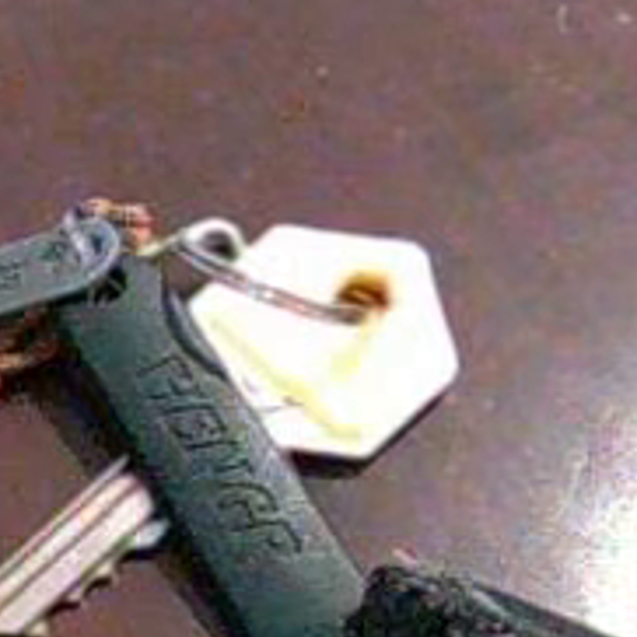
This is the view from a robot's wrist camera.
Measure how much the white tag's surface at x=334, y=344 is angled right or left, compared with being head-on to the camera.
2 deg right
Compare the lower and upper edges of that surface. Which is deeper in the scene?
Upper
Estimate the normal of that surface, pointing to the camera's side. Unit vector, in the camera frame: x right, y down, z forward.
[0.01, -0.55, -0.84]
